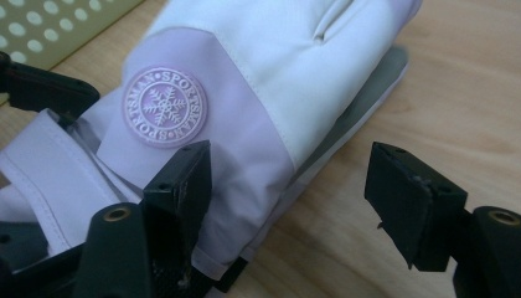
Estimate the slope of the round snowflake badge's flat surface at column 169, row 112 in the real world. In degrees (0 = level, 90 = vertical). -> 40°
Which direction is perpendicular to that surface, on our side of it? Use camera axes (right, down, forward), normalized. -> [0.21, 0.07, -0.97]
